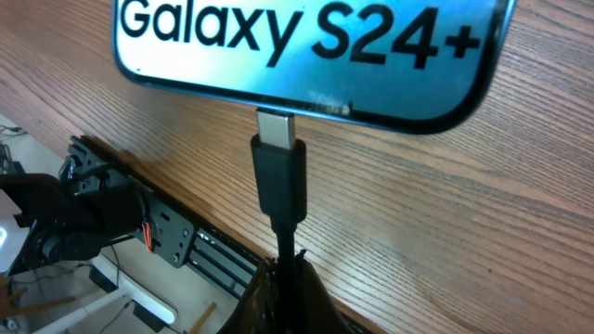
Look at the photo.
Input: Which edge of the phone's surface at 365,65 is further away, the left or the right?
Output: left
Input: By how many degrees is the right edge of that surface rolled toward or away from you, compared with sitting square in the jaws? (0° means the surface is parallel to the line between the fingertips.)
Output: toward by 21 degrees
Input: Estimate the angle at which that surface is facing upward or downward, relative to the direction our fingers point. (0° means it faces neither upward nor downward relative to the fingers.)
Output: up by 17 degrees
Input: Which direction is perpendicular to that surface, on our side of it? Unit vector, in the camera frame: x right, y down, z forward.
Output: x=-0.35, y=0.13, z=-0.93
